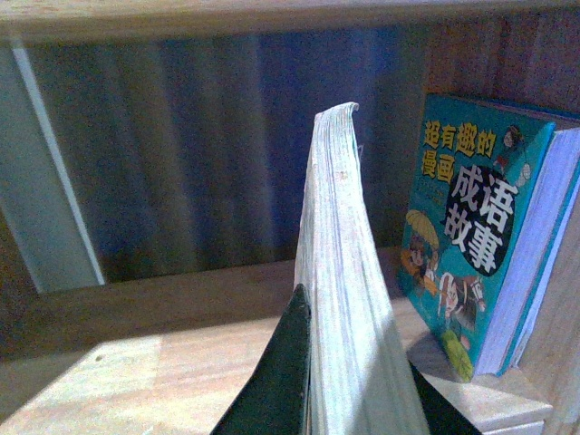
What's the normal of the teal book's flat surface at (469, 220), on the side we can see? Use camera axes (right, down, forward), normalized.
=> (-0.99, 0.07, -0.14)
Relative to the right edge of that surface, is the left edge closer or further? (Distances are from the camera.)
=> further
